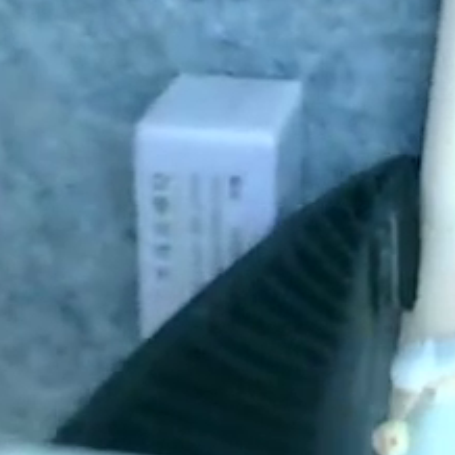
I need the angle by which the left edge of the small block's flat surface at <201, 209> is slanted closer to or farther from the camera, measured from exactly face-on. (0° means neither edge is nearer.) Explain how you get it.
Normal (right, down, forward): [-0.24, 0.47, -0.85]
Result: farther by 18 degrees

